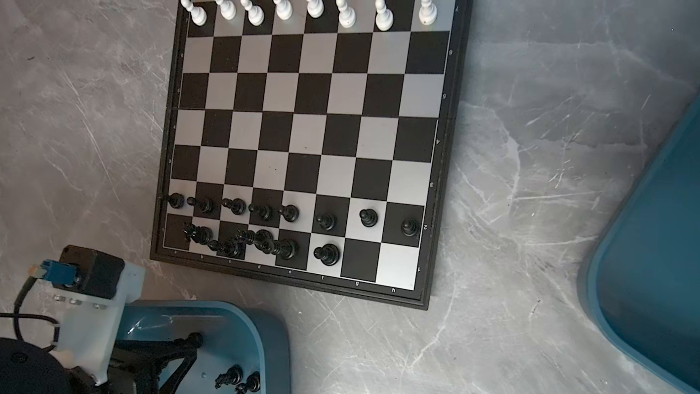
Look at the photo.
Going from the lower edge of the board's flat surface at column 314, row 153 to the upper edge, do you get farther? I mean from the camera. Yep.
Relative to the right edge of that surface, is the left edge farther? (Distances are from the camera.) Yep.
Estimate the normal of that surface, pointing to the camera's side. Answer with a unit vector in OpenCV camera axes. x=-0.33, y=-0.23, z=-0.91
